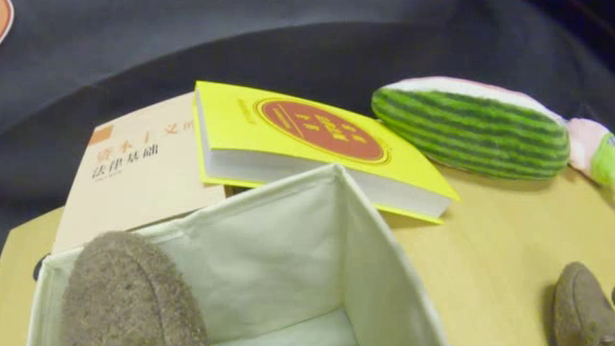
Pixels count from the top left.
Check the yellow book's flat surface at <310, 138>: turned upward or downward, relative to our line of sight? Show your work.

Normal (right, down, forward): (0.37, -0.79, -0.49)
Result: up

